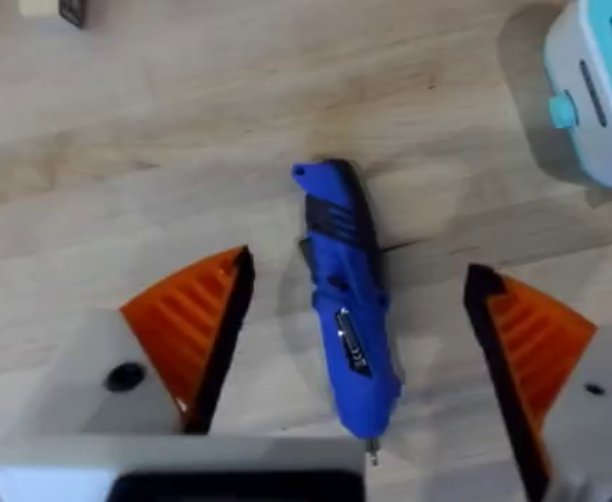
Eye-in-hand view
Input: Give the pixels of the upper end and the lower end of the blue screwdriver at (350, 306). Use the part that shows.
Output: (327, 159) and (375, 463)
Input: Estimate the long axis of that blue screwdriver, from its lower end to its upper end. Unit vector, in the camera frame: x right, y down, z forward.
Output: x=-0.15, y=-0.99, z=0.05
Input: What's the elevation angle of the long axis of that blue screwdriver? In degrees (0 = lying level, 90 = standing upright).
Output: 3 deg
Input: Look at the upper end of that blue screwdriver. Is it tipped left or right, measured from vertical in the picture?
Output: left
